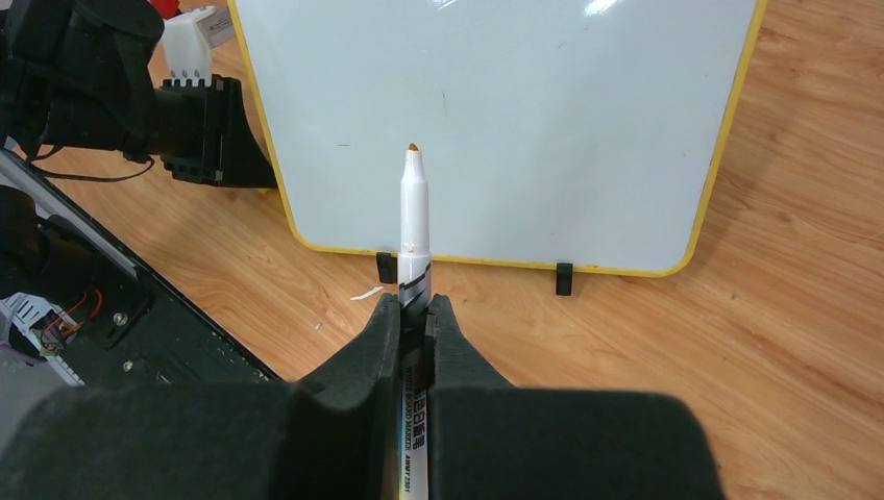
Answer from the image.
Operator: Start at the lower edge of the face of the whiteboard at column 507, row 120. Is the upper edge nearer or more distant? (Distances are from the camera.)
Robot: nearer
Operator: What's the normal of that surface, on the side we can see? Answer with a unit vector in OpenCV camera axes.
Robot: (-0.21, 0.56, -0.80)
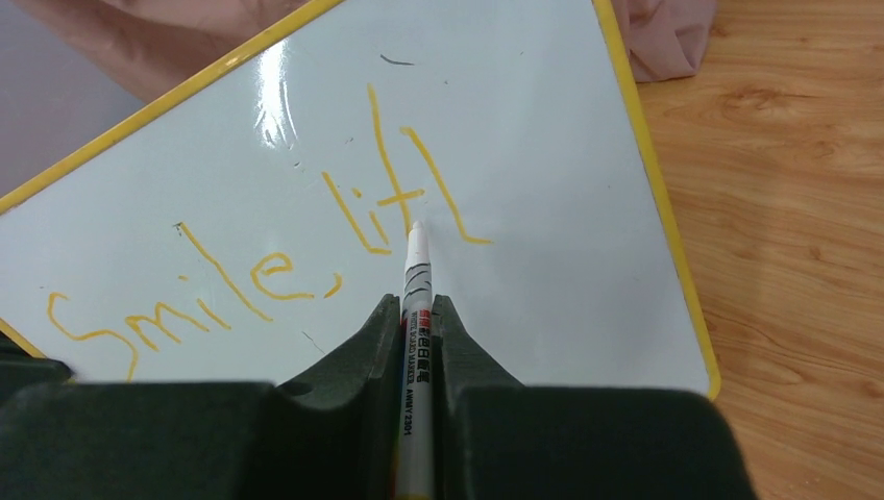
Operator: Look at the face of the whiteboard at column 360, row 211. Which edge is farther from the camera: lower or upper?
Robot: lower
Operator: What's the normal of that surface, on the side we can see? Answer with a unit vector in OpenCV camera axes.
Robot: (-0.03, 0.47, -0.88)
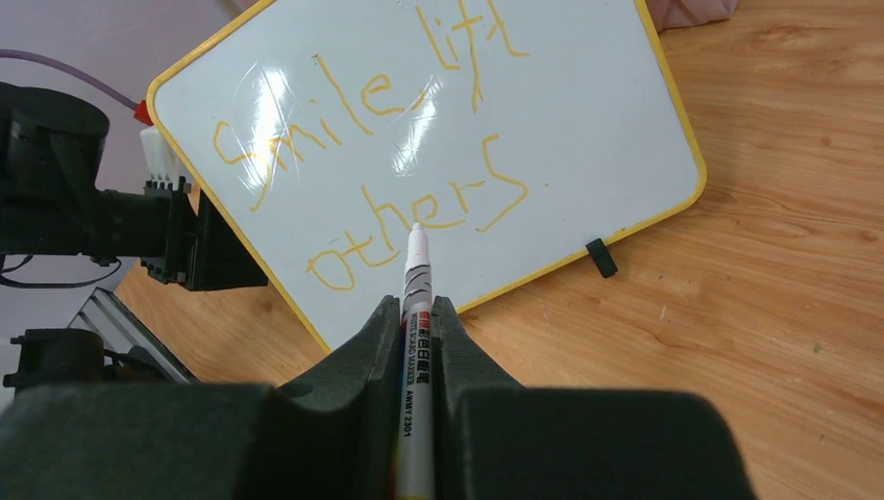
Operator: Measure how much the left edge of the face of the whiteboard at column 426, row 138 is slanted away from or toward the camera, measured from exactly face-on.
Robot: 6 degrees away
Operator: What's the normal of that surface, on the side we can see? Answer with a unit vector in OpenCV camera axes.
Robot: (-0.07, 0.36, -0.93)
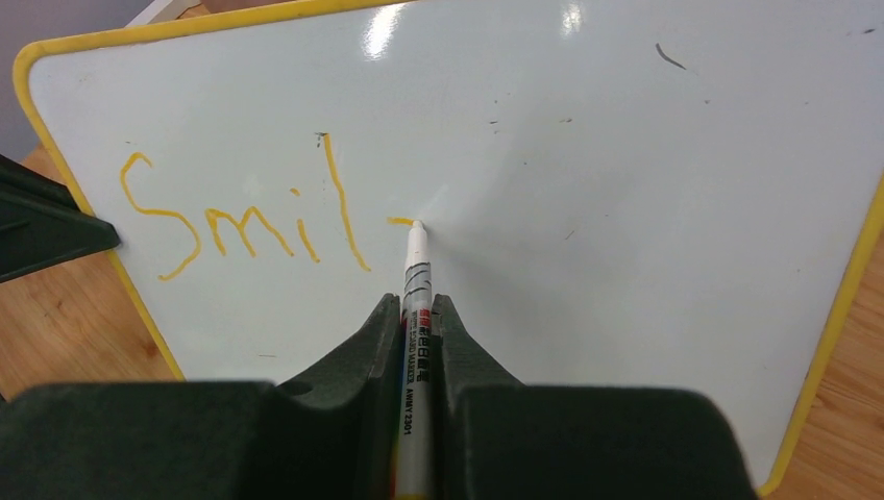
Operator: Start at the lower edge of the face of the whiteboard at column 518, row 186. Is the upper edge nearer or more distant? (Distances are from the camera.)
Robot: nearer
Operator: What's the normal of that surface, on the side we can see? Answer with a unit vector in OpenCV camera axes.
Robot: (-0.14, 0.48, -0.86)
